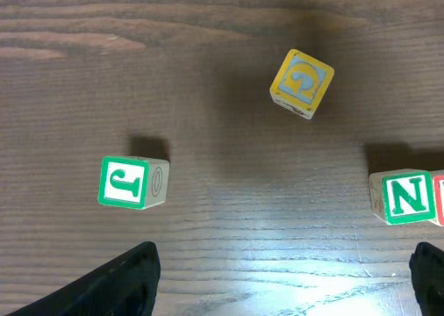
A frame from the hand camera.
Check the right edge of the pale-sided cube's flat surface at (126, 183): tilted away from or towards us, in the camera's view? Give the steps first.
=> Normal (right, down, forward): x=-0.23, y=0.00, z=-0.97
Result: Towards.
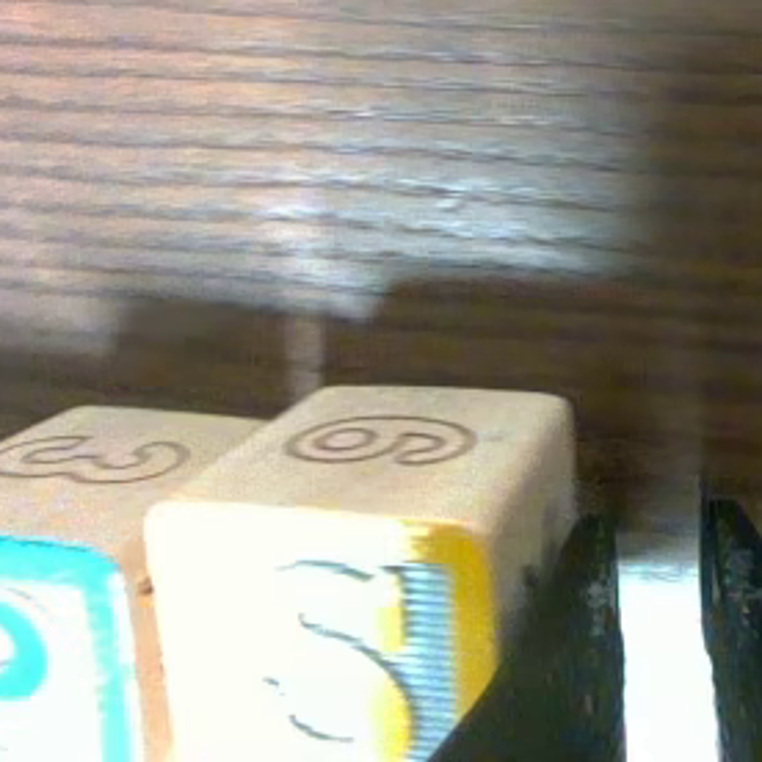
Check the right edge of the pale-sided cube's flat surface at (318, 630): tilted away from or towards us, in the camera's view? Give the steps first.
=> Normal (right, down, forward): x=-0.35, y=0.30, z=-0.89
Result: Towards.
